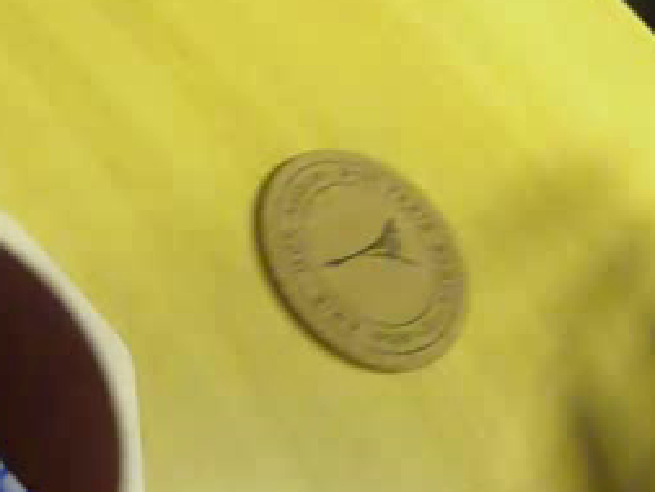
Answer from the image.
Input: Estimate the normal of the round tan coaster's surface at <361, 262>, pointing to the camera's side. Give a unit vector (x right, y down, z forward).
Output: x=0.54, y=-0.47, z=-0.70
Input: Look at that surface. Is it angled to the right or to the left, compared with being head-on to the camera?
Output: right
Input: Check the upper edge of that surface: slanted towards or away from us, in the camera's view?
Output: away
